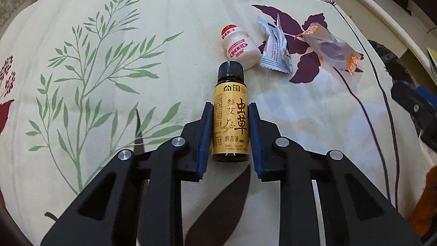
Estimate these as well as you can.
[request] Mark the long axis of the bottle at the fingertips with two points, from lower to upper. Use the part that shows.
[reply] 229,162 and 230,60
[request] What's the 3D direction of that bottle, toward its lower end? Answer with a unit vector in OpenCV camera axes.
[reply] x=-0.05, y=0.92, z=-0.38
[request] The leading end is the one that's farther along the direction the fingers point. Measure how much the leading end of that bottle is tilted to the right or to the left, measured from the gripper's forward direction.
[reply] Right by 1°
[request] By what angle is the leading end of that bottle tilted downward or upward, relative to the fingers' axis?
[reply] Up by 33°
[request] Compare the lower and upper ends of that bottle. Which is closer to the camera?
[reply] Lower
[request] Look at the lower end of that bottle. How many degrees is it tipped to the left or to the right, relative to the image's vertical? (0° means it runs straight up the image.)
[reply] Left by 1°
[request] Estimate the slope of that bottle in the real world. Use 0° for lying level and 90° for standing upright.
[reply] 4°
